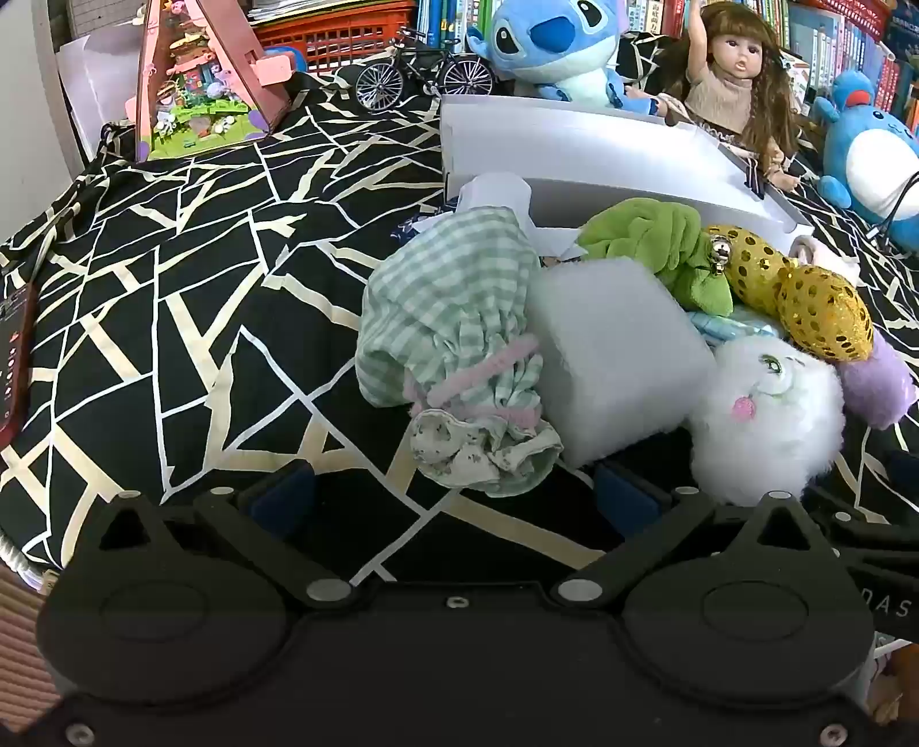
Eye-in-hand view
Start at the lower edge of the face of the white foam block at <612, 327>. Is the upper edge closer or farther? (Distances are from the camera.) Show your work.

Normal (right, down, forward): (0.03, -0.53, -0.85)
Result: farther

